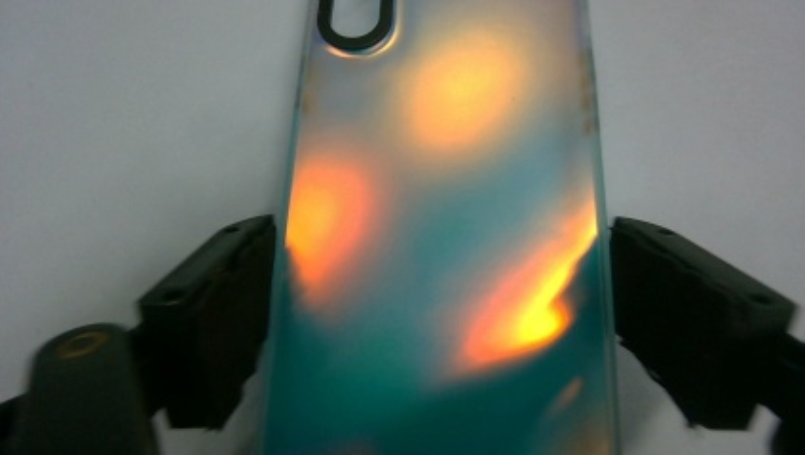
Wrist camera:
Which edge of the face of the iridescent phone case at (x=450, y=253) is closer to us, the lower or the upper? Lower.
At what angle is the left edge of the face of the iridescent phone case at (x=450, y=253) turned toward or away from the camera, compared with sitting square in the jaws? 1 degree away.
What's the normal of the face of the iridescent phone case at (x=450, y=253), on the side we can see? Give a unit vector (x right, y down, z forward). (-0.02, -0.26, -0.97)
